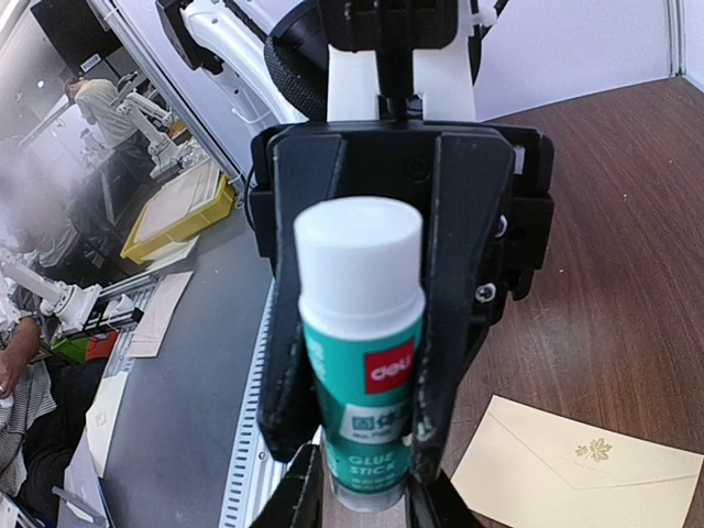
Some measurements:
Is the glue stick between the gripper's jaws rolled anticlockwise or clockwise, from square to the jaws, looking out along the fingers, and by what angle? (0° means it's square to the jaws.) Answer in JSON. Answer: {"direction": "anticlockwise", "degrees": 2}
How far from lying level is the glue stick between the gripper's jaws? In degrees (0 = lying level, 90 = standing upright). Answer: 59 degrees.
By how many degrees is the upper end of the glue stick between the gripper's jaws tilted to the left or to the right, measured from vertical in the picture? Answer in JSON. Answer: {"direction": "left", "degrees": 4}
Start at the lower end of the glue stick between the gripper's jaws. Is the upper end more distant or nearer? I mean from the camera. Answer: Nearer.
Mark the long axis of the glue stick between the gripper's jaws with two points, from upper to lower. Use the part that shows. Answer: (350, 197) and (373, 512)
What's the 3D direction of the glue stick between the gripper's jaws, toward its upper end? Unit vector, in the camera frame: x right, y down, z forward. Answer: x=-0.07, y=-0.90, z=-0.42
